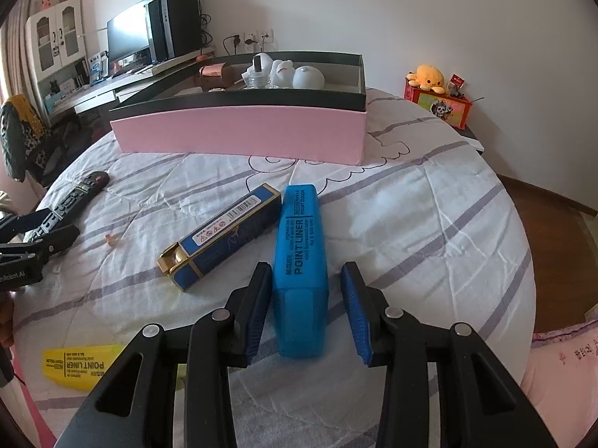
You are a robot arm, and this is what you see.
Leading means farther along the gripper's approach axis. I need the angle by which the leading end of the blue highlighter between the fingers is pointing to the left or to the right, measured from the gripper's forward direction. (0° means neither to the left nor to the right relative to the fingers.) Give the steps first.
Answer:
Ends: upper <300, 184>; lower <300, 358>
Axis, lower to upper (right, down, forward): (0.00, -0.73, 0.69)
Fingers: (0.02, -0.31, 0.95)
Result: Left by 1°
